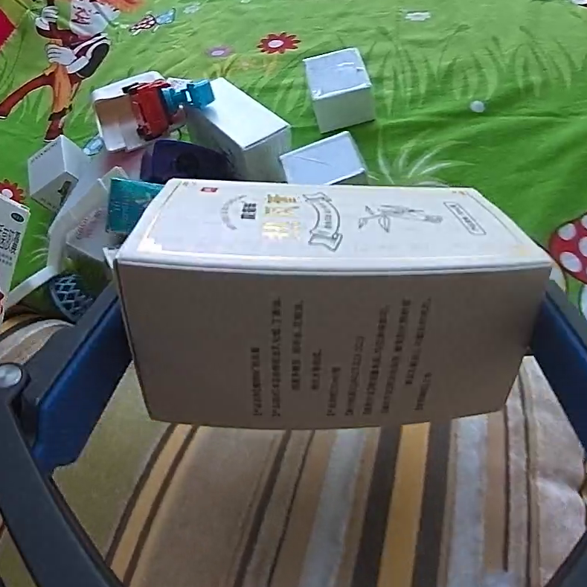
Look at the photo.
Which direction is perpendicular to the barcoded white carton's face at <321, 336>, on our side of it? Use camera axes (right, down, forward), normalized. (0.01, 0.54, -0.84)
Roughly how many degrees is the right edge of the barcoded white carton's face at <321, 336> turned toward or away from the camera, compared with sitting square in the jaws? away by 5 deg
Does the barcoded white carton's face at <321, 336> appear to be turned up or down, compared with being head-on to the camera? down
